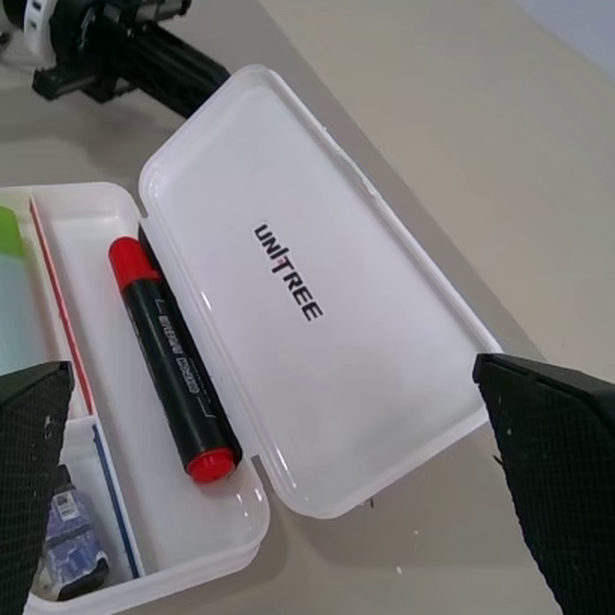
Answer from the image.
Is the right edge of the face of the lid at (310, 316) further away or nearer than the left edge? Nearer.
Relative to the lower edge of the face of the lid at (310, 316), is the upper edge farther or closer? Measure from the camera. Farther.
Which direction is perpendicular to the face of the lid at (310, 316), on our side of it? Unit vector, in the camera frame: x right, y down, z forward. (-0.48, -0.29, -0.83)
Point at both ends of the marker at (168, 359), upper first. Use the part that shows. (122, 237) and (214, 481)
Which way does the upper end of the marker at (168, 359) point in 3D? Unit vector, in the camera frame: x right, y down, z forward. (-0.42, -0.73, 0.54)
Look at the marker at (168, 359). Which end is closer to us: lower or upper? The lower end.
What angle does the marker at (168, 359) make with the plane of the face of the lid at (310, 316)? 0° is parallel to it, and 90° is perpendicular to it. 2 deg.
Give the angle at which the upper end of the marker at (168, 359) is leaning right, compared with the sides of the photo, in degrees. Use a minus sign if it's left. -21
